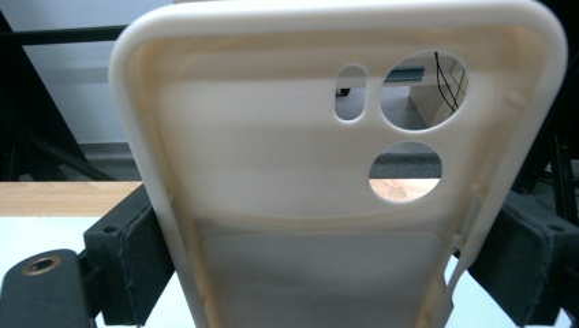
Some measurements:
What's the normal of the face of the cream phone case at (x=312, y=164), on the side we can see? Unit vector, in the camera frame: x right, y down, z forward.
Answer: x=-0.01, y=0.48, z=-0.88
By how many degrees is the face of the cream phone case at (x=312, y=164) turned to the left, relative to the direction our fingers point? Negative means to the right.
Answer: 1
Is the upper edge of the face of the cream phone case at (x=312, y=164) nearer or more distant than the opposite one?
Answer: nearer
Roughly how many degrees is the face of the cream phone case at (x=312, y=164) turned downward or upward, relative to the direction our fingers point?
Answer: 11 degrees down
